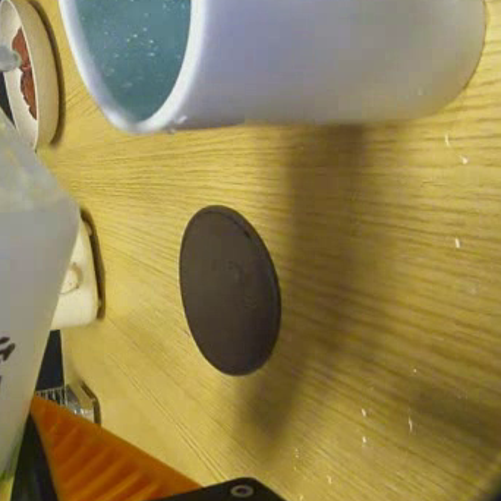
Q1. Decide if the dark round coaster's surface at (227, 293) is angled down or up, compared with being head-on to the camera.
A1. down

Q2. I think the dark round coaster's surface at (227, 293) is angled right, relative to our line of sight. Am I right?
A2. no

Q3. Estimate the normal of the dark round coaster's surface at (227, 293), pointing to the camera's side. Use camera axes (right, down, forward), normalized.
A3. [-0.79, 0.17, -0.58]

